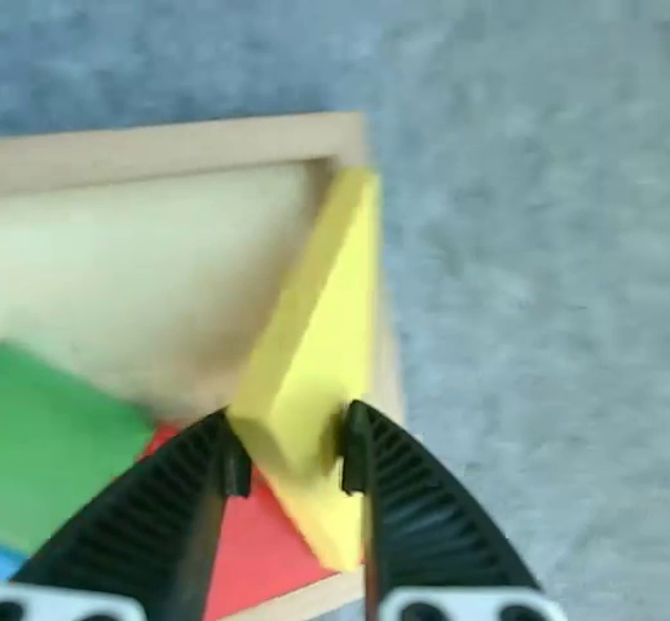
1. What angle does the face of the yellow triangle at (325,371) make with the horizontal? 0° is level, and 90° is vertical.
33°
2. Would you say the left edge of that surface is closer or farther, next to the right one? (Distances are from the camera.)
closer
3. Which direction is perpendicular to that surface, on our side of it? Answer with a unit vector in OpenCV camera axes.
[0.87, 0.06, -0.48]
